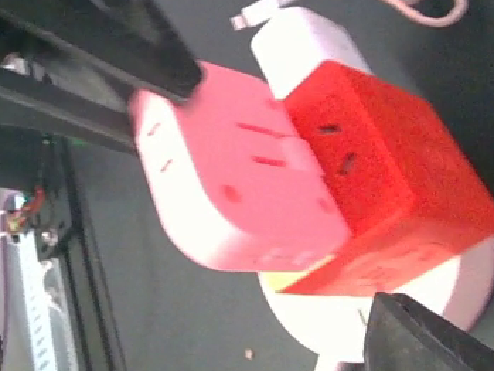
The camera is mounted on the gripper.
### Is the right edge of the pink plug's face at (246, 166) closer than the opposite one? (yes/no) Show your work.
Normal (right, down, forward): x=0.63, y=-0.53, z=-0.56
Result: no

